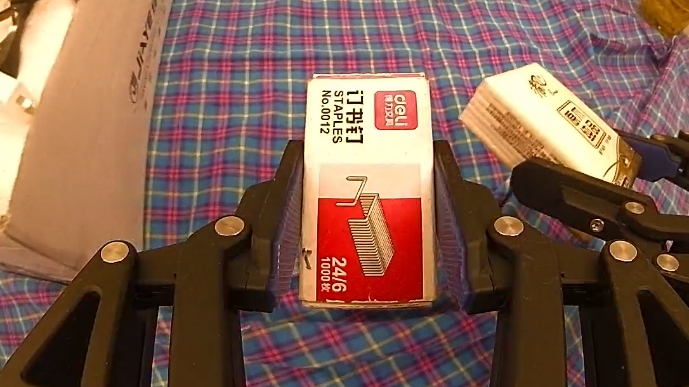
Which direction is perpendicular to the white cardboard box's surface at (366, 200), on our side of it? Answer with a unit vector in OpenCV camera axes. [-0.03, -0.09, -1.00]
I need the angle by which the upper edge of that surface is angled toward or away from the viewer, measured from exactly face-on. away from the viewer by 4°
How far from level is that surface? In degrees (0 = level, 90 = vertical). 15°
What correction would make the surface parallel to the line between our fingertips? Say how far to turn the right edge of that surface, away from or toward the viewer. 0°
